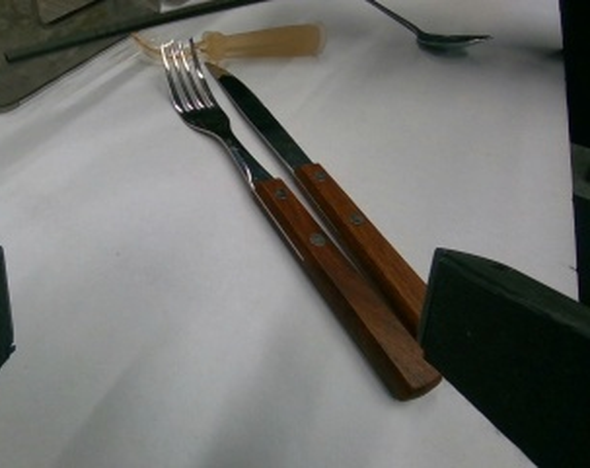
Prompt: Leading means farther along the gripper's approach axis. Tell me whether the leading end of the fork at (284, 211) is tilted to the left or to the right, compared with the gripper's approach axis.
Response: left

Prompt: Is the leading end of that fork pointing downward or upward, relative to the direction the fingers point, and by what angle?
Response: up by 30 degrees

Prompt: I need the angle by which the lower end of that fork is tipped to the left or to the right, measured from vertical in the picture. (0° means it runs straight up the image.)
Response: right by 38 degrees

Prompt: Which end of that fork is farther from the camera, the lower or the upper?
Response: upper

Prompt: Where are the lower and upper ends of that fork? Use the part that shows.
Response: (425, 392) and (157, 50)

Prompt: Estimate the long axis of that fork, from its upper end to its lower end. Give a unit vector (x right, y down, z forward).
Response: x=0.52, y=0.70, z=-0.49

